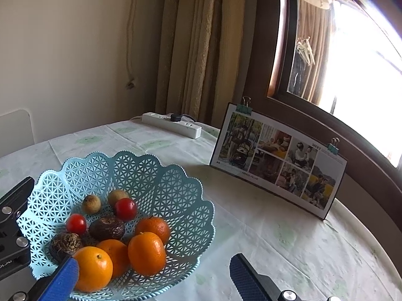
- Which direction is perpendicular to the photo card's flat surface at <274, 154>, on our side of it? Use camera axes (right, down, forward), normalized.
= (-0.24, 0.01, -0.97)
